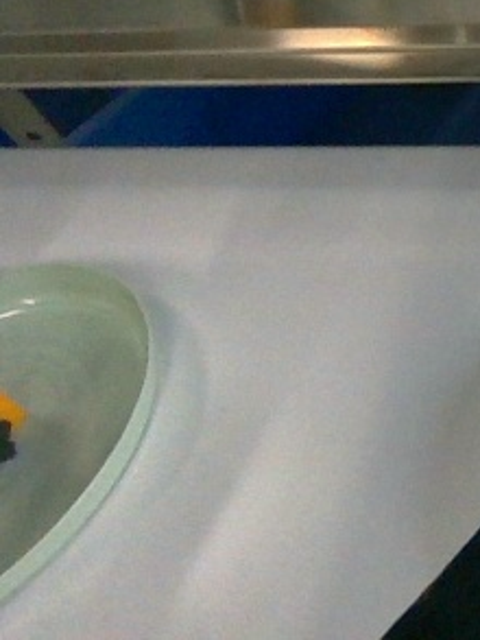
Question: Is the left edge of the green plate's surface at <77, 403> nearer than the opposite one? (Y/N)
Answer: N

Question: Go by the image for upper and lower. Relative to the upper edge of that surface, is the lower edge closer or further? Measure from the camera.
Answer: closer

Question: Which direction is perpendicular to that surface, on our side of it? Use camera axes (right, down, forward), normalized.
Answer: [-0.45, -0.54, -0.71]

